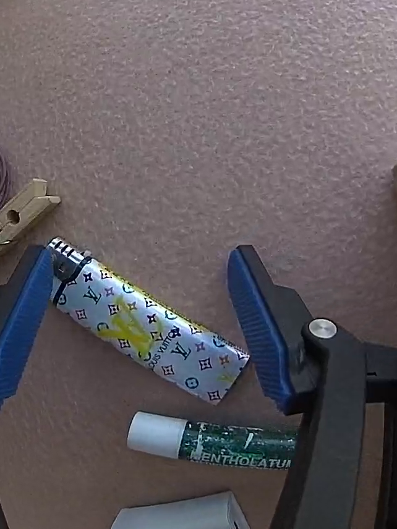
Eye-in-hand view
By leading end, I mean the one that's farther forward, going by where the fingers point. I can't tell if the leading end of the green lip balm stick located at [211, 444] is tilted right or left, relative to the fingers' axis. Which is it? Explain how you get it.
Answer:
Ends: left [128, 427]; right [295, 452]
Axis, right to left (right, down, forward): [-0.98, -0.14, 0.12]
Fingers: [-0.14, -0.52, 0.84]
Result: left
